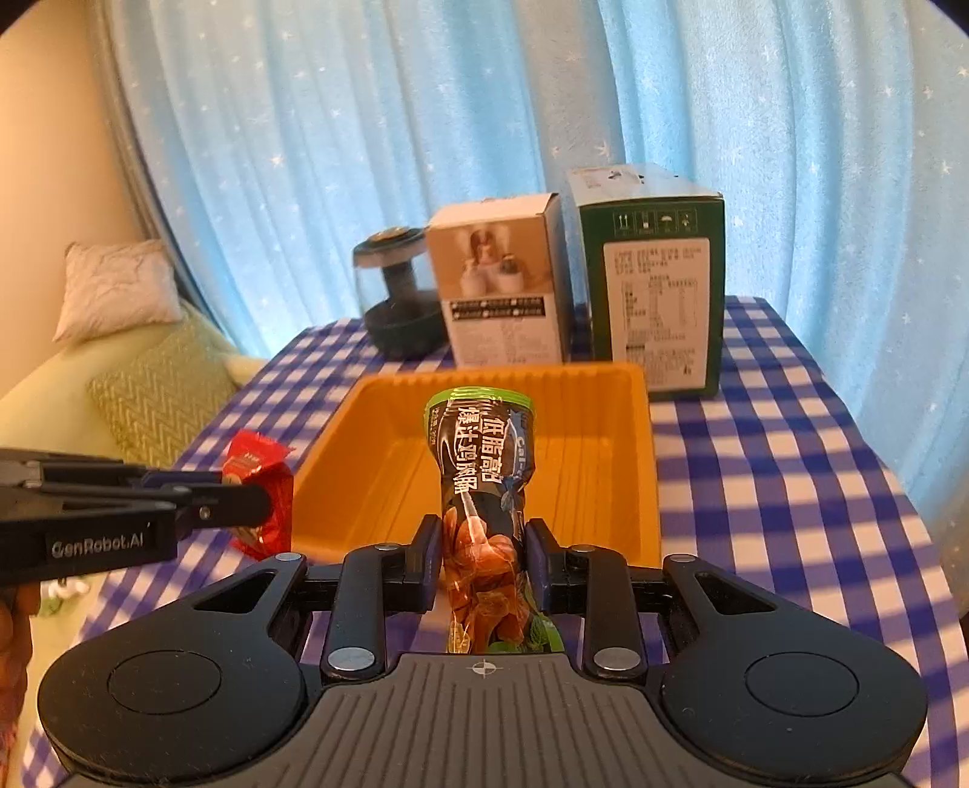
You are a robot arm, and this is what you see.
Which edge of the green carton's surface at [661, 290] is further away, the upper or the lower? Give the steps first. Normal (right, down, forward): [-0.15, 0.56, -0.81]
Result: The lower edge
